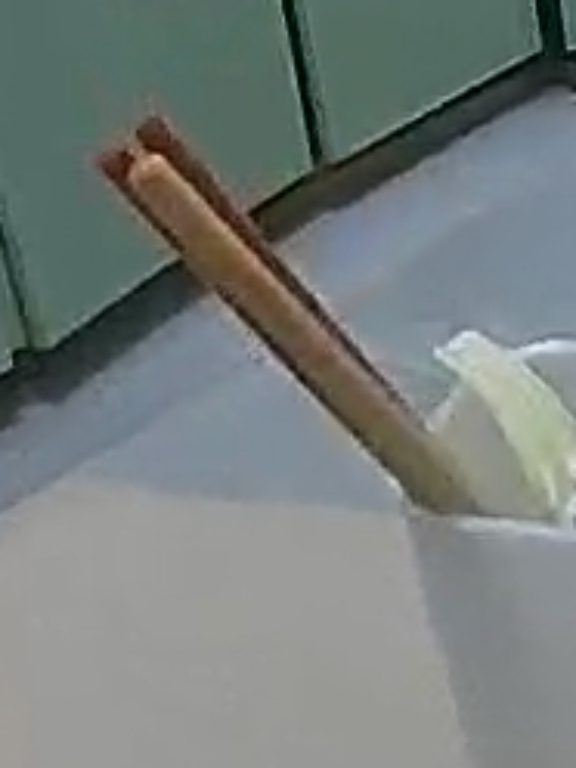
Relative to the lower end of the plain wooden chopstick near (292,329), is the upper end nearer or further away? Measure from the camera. nearer
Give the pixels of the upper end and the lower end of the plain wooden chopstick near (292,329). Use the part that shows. (116,141) and (470,517)
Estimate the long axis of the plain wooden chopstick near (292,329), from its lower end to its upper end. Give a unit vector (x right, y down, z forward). x=-0.59, y=-0.60, z=-0.53
